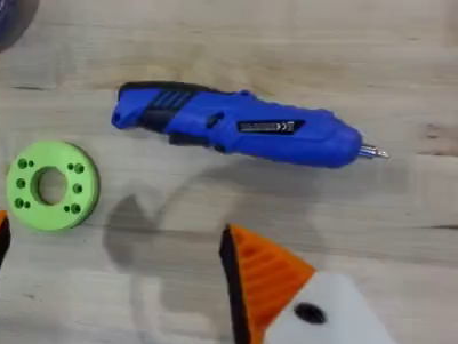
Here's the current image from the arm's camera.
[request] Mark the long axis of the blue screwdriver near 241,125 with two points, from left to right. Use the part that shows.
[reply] 115,99 and 389,155
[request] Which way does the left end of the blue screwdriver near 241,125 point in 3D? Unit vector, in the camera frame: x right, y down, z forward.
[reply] x=-0.97, y=-0.25, z=-0.01
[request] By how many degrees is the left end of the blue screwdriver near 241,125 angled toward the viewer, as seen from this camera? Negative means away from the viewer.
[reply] 0
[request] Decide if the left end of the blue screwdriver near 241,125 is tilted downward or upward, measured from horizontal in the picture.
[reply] Up
